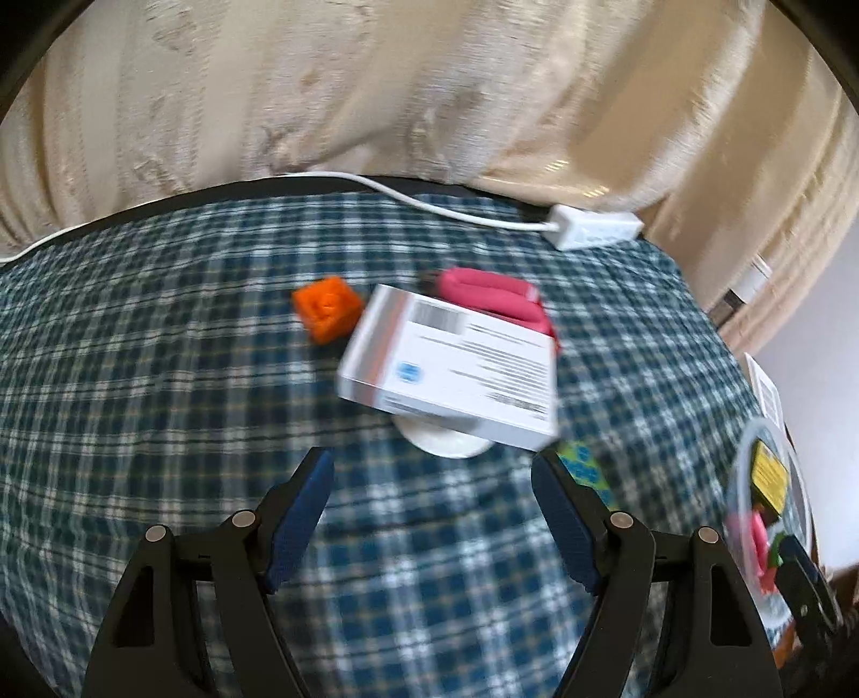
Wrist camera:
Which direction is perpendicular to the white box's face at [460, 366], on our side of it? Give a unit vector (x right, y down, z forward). (0.20, -0.59, -0.78)
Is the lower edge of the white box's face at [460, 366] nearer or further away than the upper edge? Nearer.
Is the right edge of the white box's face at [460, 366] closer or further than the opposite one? Further.
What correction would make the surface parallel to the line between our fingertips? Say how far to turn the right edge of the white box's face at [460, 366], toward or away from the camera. Turn it toward the camera by 11°.
